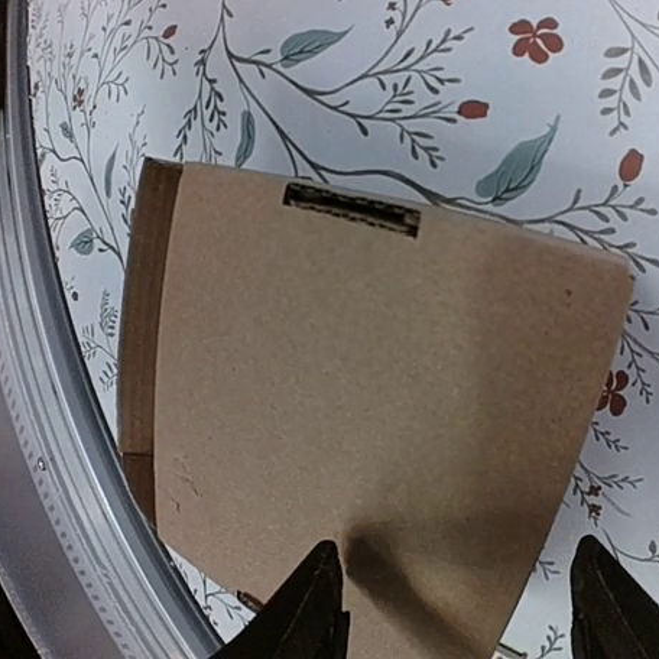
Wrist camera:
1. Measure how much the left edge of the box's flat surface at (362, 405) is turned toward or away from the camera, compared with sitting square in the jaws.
20 deg away from the camera.
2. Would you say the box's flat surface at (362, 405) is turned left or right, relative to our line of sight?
Left.
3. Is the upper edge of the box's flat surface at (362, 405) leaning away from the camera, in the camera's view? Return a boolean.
False
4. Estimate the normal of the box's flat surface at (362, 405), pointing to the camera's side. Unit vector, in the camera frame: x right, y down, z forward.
(-0.57, 0.12, -0.82)
